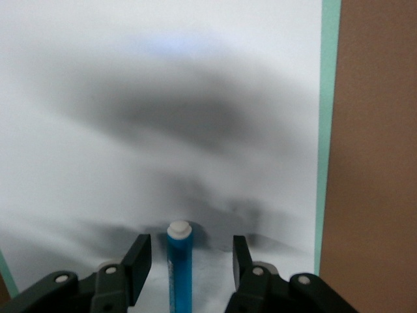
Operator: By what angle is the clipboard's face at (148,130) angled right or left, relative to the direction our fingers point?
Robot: 1° right
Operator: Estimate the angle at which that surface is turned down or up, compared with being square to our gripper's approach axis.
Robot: 11° down
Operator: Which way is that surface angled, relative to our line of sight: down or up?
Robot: down
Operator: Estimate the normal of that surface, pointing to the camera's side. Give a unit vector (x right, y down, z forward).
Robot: x=0.02, y=0.31, z=-0.95
